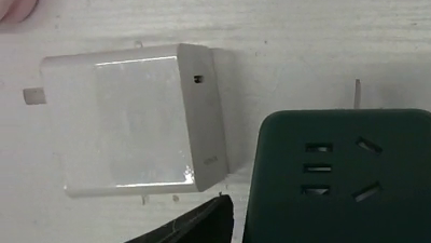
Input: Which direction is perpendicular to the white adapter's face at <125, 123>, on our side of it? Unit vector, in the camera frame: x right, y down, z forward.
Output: (-0.42, 0.11, -0.90)
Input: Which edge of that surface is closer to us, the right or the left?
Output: The right edge.
